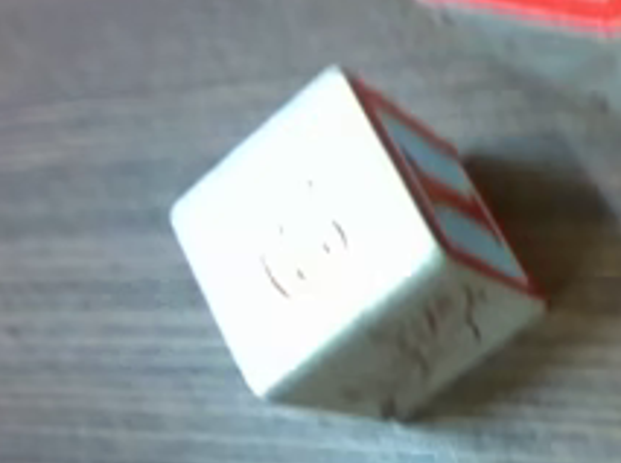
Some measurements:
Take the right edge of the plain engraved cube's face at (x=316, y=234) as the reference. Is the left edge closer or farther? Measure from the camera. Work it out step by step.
Normal (right, down, forward): x=-0.60, y=-0.25, z=-0.76
Result: Farther

